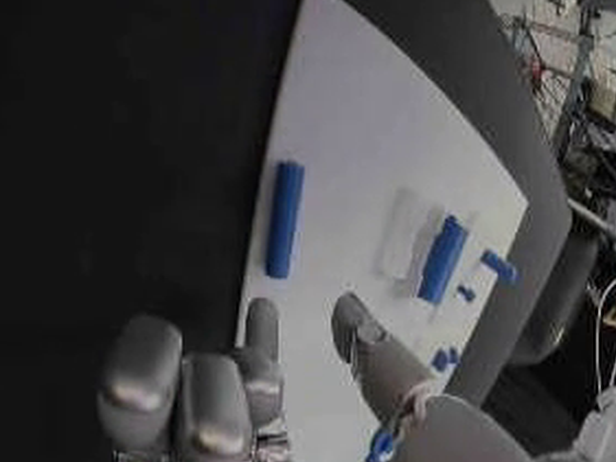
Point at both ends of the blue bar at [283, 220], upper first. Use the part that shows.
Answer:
[292, 160] and [275, 279]
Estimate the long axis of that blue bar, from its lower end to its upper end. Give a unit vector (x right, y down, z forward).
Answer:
x=0.20, y=-0.96, z=-0.18
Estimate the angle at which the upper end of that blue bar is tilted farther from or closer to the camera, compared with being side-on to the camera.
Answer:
Closer to the camera by 10°
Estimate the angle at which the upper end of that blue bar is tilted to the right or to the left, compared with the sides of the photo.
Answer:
To the right by 8°
